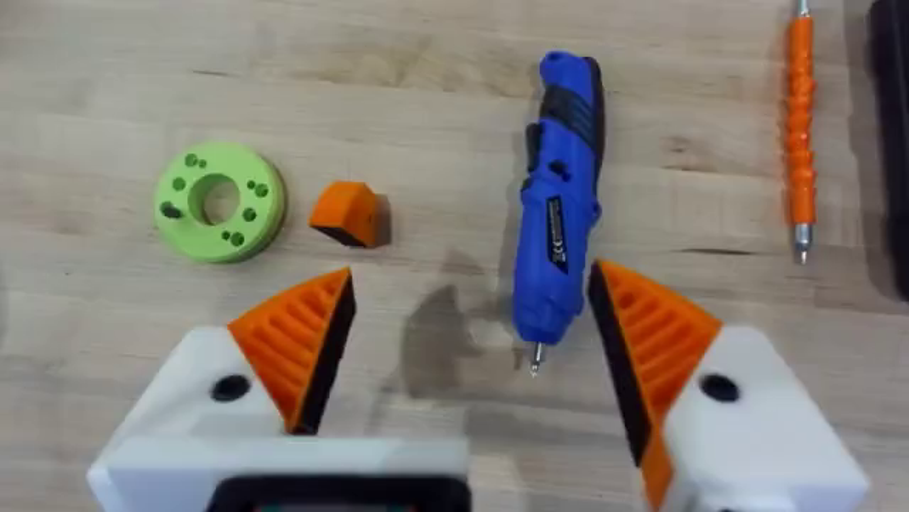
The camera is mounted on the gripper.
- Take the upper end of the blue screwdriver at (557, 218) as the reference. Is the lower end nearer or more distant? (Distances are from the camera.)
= nearer
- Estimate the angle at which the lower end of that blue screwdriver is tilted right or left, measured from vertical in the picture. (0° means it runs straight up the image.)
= left by 8 degrees
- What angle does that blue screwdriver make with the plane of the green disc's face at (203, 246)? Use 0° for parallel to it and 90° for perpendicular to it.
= 3 degrees
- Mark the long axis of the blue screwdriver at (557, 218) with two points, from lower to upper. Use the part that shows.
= (534, 376) and (581, 52)
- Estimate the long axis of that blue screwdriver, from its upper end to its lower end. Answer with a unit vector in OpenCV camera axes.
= [-0.18, 0.97, -0.17]
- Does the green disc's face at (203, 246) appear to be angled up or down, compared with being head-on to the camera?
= up
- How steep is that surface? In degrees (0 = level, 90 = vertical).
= 0 degrees
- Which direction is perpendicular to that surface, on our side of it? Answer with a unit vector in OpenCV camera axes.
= [-0.04, -0.13, -0.99]
